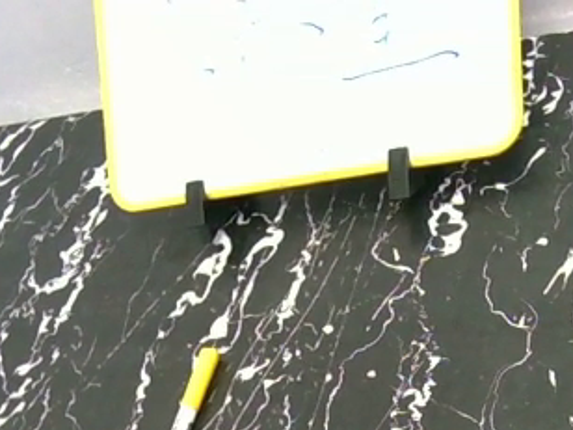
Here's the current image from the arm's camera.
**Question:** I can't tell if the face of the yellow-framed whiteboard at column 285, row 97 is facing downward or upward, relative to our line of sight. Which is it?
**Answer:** Upward.

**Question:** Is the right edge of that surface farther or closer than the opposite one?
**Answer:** Closer.

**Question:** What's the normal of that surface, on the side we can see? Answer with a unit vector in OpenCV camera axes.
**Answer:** [-0.45, -0.24, -0.86]

